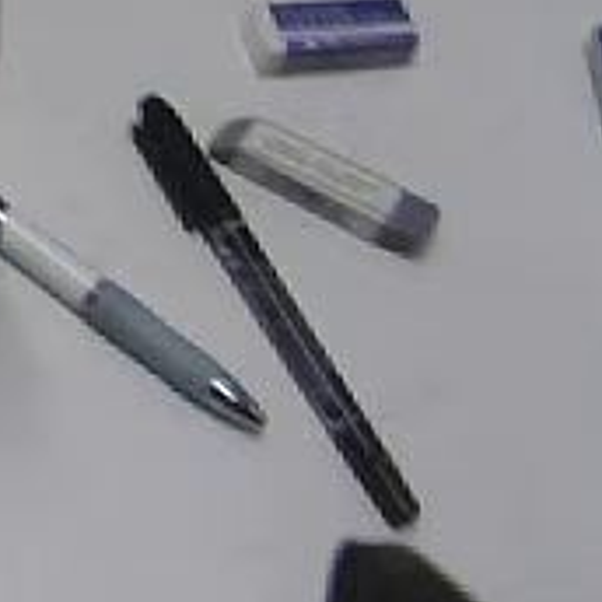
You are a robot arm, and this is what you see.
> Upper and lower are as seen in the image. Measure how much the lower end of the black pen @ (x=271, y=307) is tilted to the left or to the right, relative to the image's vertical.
33° right
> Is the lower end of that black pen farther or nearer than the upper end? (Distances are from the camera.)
Nearer
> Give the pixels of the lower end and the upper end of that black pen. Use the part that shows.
(x=412, y=522) and (x=139, y=102)
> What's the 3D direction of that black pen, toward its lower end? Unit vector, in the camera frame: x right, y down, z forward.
(0.50, 0.78, -0.37)
